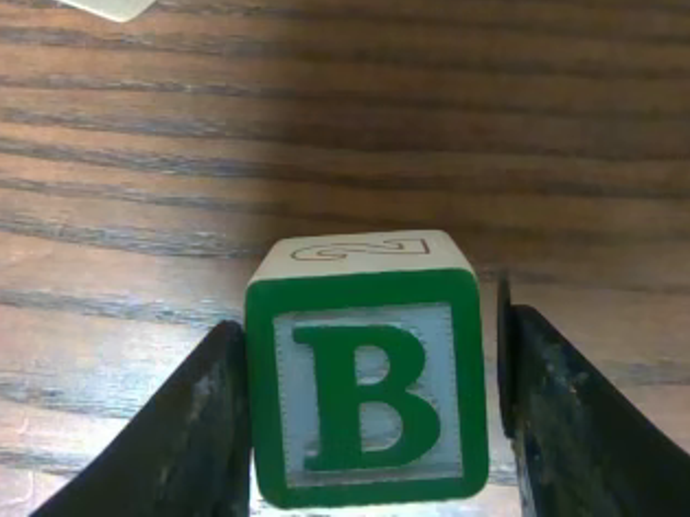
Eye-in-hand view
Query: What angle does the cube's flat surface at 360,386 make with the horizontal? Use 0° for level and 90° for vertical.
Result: 4°
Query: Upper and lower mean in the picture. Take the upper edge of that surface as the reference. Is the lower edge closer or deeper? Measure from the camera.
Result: deeper
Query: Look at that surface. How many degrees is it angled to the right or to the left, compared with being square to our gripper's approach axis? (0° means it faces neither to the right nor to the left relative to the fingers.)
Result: to the right by 1°
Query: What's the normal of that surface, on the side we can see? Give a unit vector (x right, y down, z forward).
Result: (-0.01, 0.14, -0.99)
